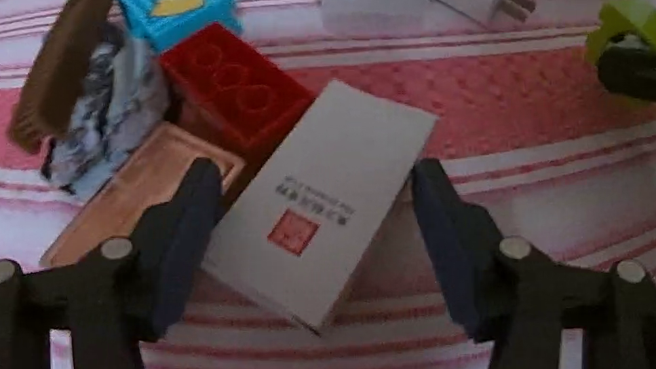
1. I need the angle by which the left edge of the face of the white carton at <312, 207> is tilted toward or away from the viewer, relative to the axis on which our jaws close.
Away by 5°.
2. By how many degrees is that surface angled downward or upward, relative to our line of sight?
Up by 26°.
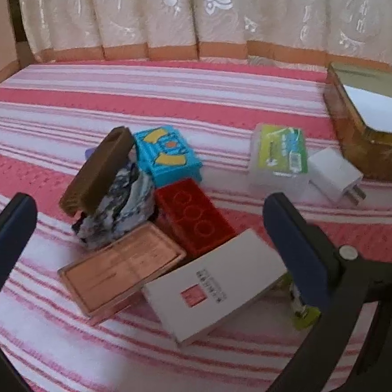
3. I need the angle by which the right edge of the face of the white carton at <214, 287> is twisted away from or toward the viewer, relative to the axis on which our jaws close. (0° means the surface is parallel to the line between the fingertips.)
Toward by 5°.
